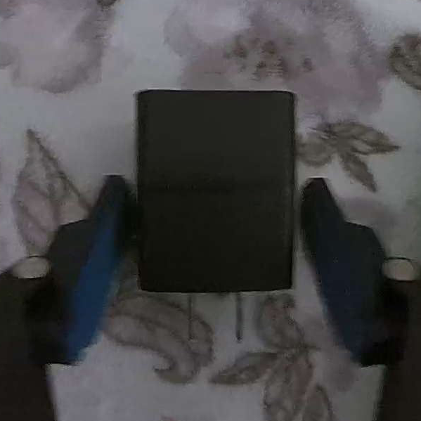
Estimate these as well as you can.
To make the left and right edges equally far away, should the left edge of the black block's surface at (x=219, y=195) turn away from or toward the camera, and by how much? turn it 2° away from the camera
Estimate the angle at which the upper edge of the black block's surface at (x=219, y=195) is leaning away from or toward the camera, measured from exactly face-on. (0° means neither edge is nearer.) 1° toward
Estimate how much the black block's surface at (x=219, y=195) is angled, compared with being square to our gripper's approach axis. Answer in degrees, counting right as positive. 1
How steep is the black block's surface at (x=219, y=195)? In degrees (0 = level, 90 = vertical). 9°
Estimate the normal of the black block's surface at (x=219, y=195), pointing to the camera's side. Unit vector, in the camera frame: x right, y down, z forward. x=0.02, y=0.05, z=-1.00
